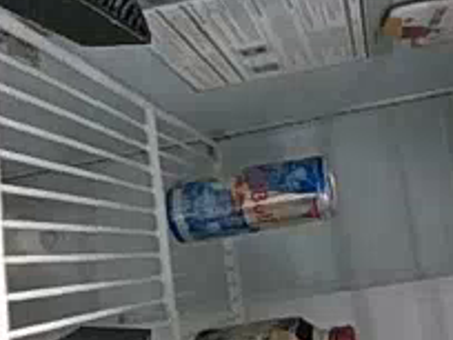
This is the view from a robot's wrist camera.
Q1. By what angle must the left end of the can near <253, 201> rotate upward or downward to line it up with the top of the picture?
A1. turn it 13° upward

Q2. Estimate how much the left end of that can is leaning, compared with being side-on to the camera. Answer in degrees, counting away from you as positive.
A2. 16

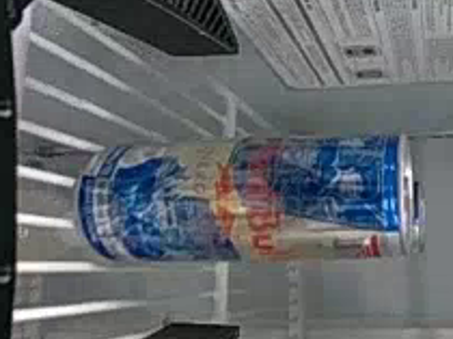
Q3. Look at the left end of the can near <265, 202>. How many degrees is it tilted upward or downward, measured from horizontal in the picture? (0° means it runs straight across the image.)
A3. 0°

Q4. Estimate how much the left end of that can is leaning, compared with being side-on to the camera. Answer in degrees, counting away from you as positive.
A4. 23

